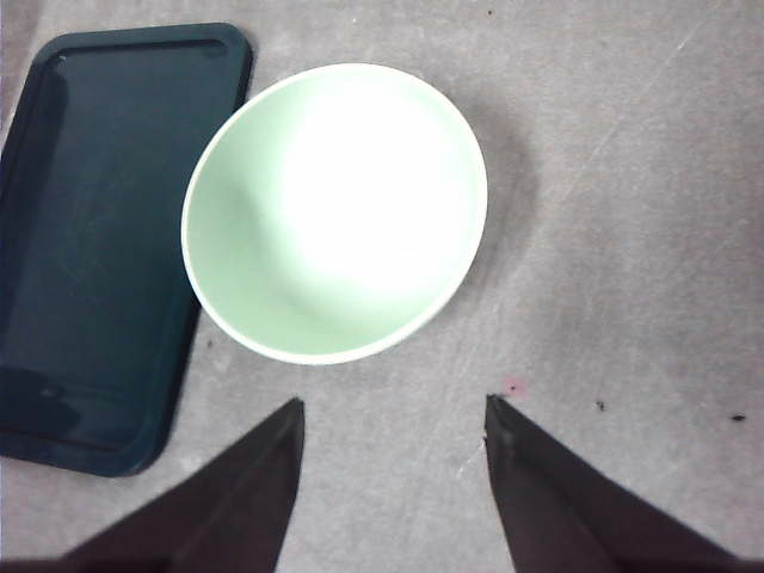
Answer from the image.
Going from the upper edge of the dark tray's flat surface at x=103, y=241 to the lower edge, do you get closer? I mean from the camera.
yes
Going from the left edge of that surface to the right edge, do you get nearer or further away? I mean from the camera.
nearer
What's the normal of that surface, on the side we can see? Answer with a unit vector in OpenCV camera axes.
x=-0.24, y=-0.26, z=-0.94
